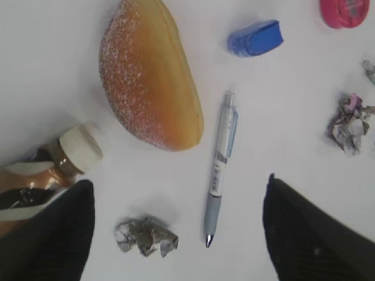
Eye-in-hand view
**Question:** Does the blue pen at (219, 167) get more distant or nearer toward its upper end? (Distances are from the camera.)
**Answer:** Nearer

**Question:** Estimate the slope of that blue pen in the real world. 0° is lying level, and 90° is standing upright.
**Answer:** 0°

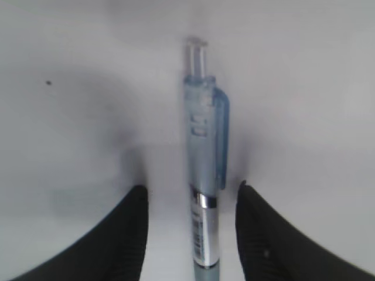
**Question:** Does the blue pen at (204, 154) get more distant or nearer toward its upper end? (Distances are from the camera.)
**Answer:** Nearer

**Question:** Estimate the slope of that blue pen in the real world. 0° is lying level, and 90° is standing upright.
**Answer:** 3°

